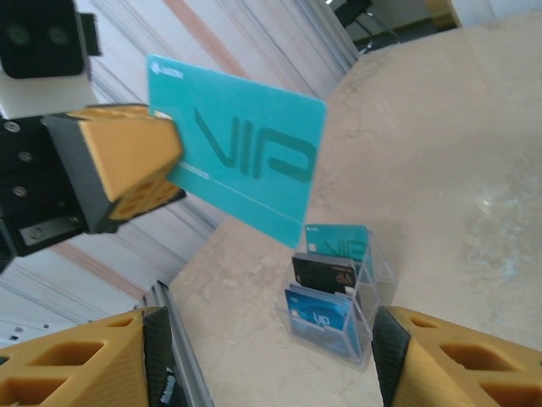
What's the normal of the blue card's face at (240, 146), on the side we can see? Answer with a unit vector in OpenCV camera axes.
[-0.60, 0.27, -0.75]
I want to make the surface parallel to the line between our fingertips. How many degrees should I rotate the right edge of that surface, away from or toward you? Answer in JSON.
{"turn": "away", "degrees": 36}
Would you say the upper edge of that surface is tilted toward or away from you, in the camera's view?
toward
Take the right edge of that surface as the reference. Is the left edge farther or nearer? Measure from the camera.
farther
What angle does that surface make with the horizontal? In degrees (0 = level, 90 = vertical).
55 degrees
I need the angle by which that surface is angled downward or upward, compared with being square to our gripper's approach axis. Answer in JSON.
{"direction": "up", "degrees": 8}
